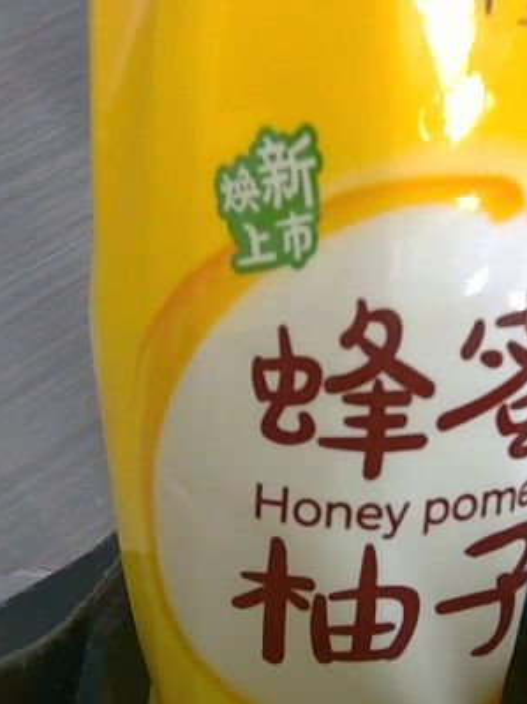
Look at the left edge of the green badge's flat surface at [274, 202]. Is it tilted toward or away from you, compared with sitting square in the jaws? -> away
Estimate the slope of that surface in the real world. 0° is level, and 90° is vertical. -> 38 deg
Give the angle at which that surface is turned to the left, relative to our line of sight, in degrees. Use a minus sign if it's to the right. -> 17
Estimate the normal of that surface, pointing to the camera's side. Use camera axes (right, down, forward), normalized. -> (-0.30, 0.16, -0.94)
